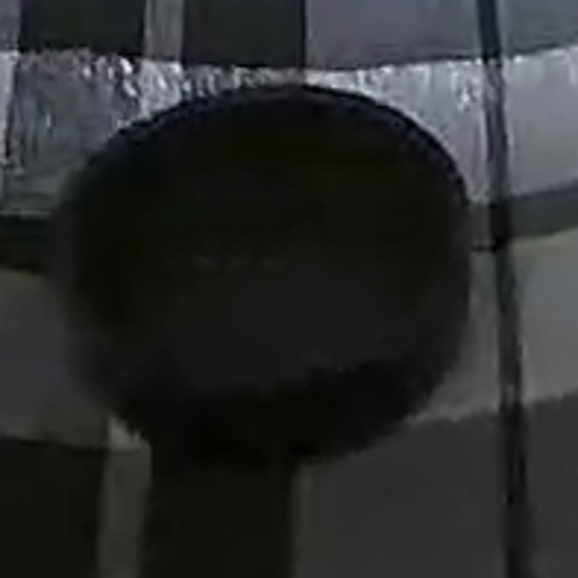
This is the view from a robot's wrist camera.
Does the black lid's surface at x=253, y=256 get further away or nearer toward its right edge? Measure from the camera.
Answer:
nearer
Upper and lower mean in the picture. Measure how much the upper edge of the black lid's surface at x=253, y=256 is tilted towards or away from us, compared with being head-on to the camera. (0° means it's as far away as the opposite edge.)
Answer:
38° away
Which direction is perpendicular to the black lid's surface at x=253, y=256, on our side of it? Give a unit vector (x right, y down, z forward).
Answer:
(-0.15, -0.59, -0.79)
